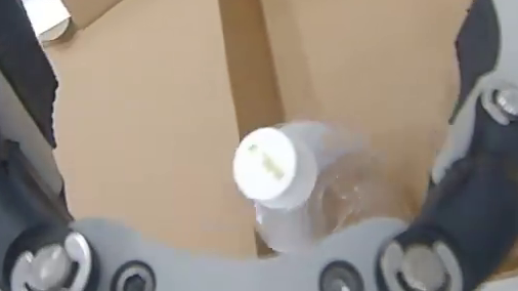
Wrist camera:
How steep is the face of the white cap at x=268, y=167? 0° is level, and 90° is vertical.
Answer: 2°.
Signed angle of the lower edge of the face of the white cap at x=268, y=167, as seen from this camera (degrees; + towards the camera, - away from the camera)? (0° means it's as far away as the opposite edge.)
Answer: 10
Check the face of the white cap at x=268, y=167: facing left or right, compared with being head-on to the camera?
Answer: Left.
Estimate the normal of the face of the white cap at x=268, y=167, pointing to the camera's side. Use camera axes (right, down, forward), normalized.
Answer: x=-0.38, y=-0.20, z=-0.90
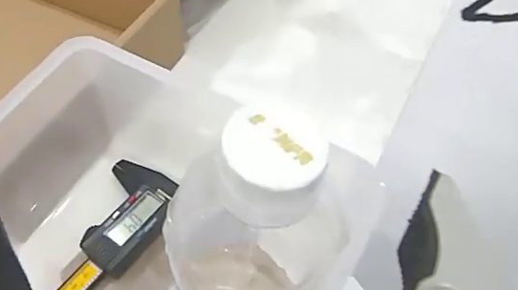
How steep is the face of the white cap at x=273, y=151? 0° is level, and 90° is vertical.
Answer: 6°.
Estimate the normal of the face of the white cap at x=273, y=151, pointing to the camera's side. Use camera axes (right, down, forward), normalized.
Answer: x=0.07, y=-0.49, z=-0.87
